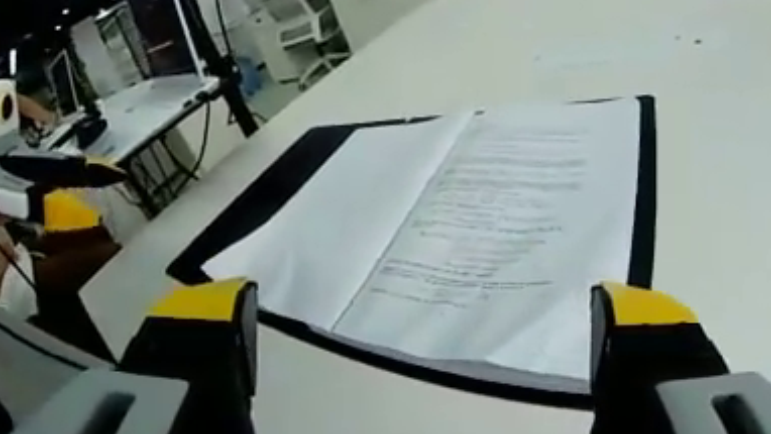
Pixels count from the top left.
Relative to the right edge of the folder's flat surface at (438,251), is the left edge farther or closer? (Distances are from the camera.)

Farther.

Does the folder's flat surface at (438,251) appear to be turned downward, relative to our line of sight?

Nope.

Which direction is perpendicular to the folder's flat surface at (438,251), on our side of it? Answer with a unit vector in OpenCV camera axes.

[-0.38, -0.75, -0.54]

